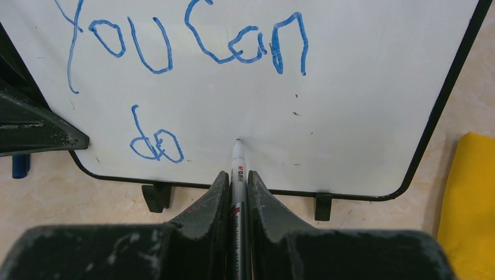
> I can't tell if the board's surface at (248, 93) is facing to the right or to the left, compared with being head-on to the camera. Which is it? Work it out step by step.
Normal (right, down, forward): [-0.16, 0.57, -0.80]
Result: to the left
